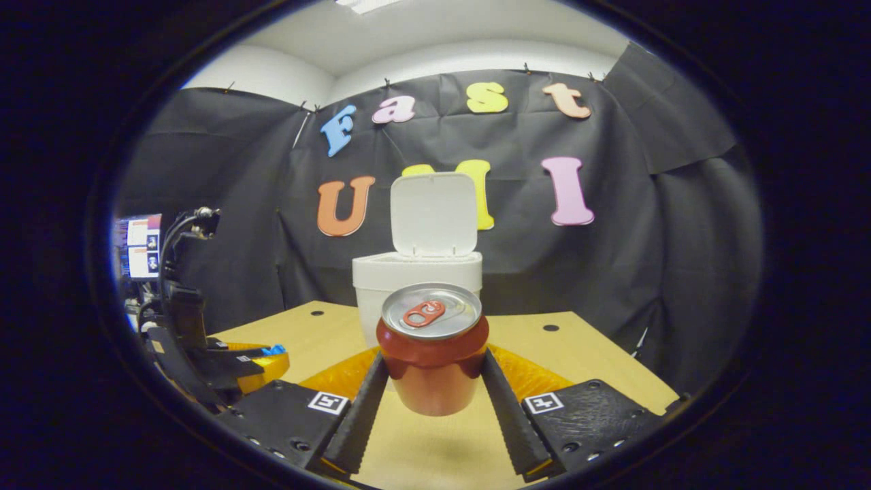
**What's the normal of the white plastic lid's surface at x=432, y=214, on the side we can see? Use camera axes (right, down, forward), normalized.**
[-0.22, 0.11, -0.97]

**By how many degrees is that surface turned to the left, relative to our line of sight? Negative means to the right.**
13

